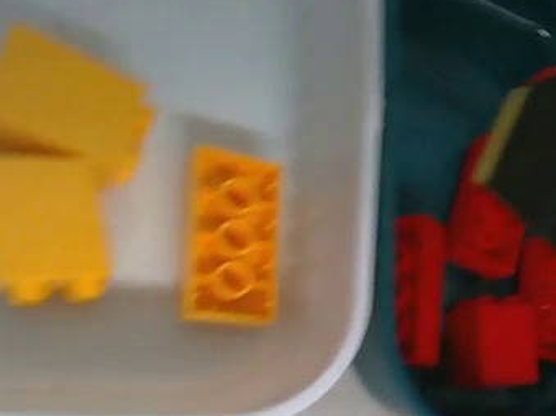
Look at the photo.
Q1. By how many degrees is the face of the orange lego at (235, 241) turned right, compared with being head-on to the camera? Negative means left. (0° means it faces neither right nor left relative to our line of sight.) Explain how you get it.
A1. Normal (right, down, forward): [0.22, -0.21, -0.95]
Result: 10

